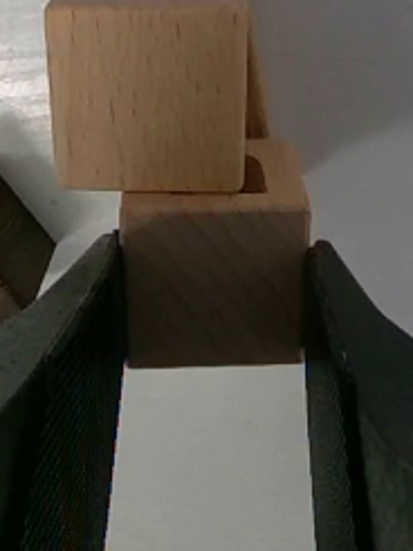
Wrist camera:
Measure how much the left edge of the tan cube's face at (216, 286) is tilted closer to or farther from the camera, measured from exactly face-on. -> 2 degrees farther.
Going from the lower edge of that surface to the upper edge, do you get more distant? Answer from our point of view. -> Nope.
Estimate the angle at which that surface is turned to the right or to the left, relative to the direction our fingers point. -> 1 degree right.
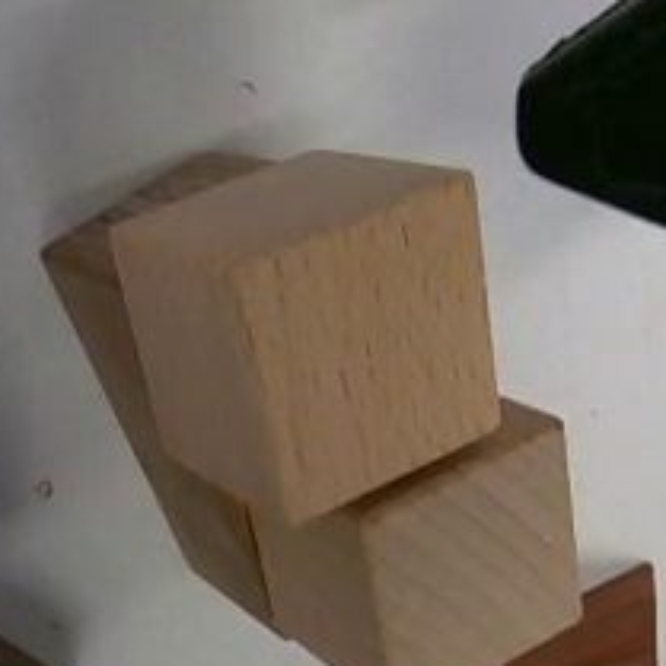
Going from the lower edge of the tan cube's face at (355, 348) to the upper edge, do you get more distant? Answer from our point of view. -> Nope.
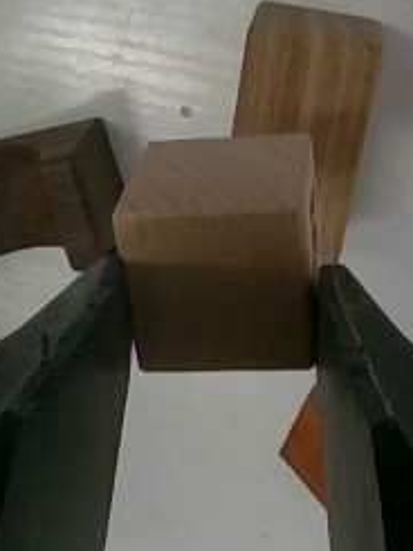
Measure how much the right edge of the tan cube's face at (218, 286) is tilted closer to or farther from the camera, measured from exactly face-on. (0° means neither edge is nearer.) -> 9 degrees closer.
